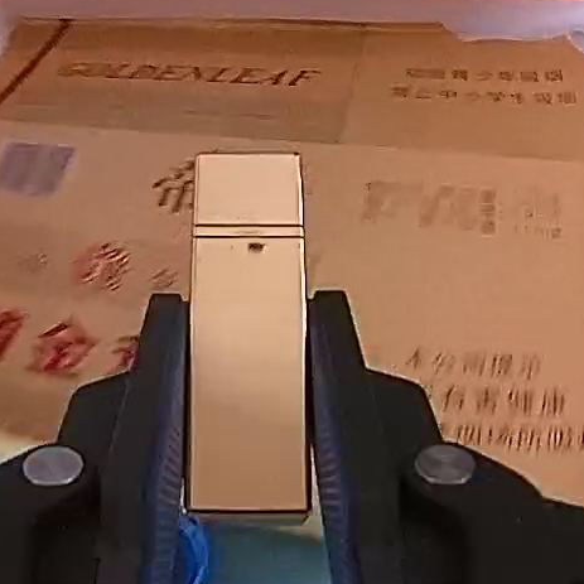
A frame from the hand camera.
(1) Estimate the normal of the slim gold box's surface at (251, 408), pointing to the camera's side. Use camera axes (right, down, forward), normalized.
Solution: [-0.02, -0.31, -0.95]
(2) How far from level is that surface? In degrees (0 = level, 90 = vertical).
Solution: 18°.
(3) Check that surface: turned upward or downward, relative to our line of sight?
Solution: Up.
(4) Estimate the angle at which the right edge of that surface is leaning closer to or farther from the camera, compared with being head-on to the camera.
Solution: Closer by 4°.
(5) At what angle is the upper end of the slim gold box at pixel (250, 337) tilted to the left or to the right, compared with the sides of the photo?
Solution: Left by 3°.
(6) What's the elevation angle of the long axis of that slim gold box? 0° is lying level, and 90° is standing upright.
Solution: 14°.
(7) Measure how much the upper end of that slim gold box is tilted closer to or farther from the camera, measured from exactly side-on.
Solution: Farther by 20°.
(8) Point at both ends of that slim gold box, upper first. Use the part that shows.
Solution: (240, 152) and (261, 522)
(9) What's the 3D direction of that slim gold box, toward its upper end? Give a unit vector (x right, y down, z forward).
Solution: [-0.08, -0.93, 0.37]
